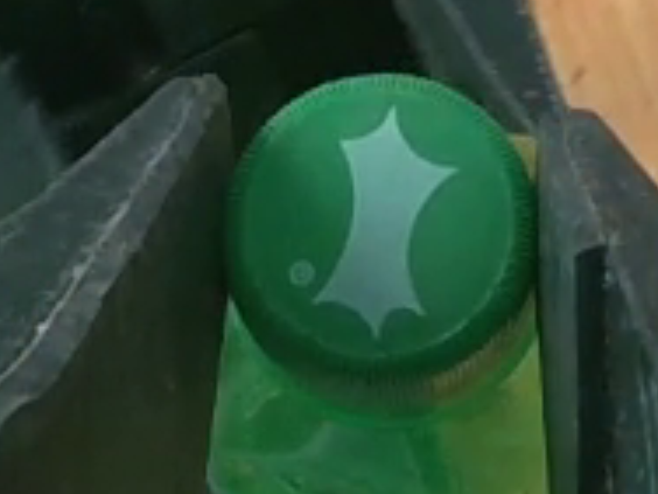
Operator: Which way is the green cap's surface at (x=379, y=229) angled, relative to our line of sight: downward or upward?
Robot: Upward
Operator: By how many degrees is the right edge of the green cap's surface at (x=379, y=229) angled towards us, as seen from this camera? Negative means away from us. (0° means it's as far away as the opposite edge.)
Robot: 8
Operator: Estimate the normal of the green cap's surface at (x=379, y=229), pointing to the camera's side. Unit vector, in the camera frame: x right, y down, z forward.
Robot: (-0.17, -0.16, -0.97)
